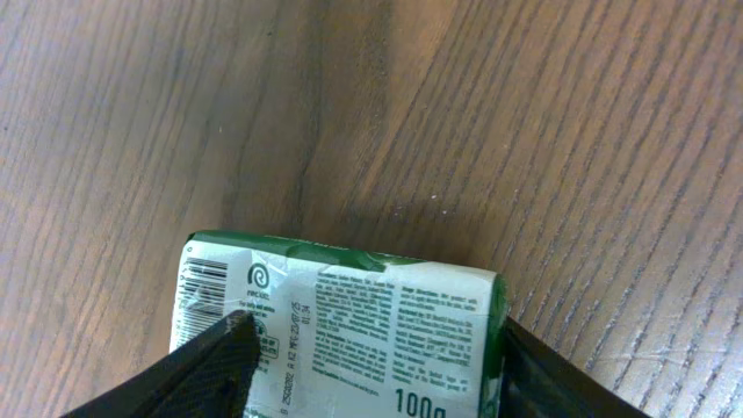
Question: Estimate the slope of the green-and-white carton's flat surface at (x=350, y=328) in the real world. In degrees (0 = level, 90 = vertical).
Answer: 0 deg.

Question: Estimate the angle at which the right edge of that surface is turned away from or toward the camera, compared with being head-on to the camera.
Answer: Toward by 23 deg.

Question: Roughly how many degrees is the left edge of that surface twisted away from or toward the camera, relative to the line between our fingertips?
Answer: Away by 20 deg.

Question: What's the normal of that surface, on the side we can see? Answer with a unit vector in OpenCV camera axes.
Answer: [-0.33, -0.05, -0.94]

